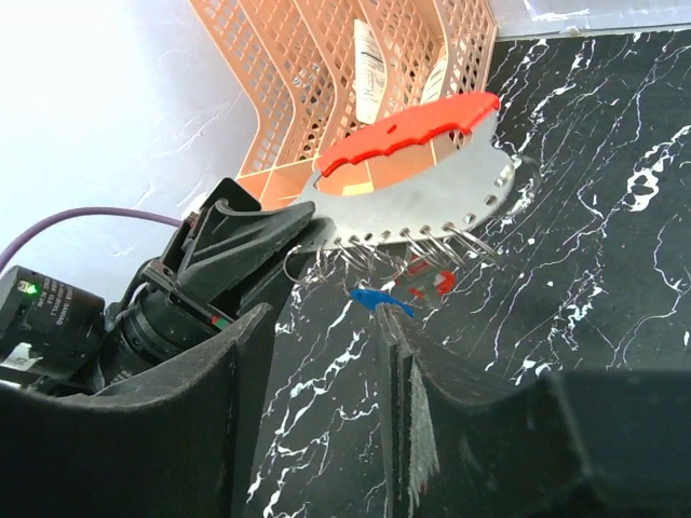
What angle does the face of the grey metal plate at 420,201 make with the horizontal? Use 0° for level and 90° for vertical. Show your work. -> Normal (right, down, forward): [-0.63, -0.53, -0.57]
Up: [-0.58, -0.46, -0.67]
Result: 8 deg
